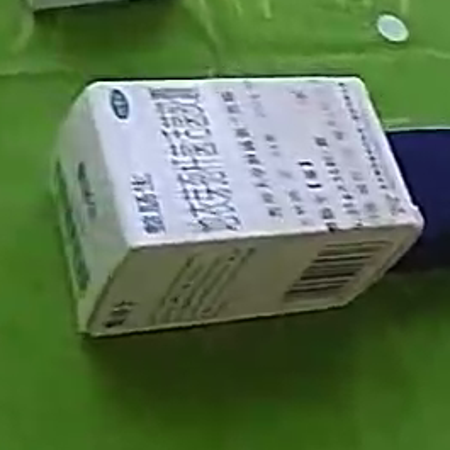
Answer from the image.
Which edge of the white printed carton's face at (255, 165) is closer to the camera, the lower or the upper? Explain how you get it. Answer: Normal (right, down, forward): (0.33, -0.50, -0.80)
Result: lower
